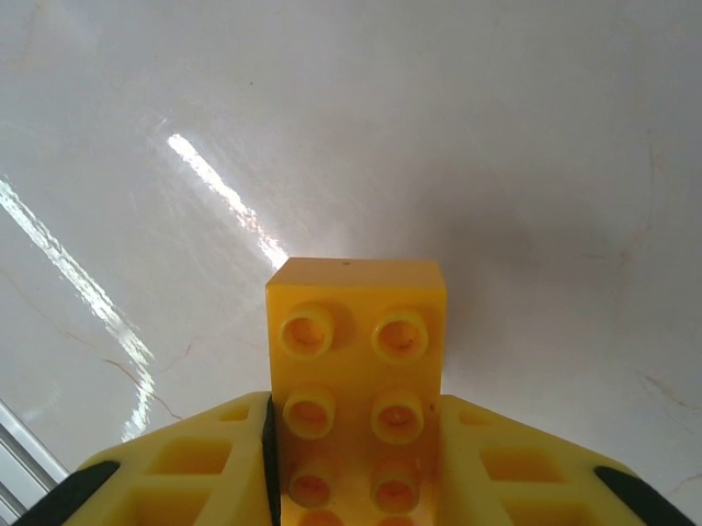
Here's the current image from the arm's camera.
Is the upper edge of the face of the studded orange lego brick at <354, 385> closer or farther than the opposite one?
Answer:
closer
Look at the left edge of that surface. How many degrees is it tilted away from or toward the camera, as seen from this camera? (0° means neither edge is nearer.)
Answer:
away from the camera by 3 degrees
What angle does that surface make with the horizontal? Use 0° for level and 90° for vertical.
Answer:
9 degrees
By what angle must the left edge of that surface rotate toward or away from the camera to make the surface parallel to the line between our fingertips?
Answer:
turn it toward the camera by 3 degrees
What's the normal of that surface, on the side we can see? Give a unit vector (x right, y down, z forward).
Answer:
(-0.06, 0.24, -0.97)
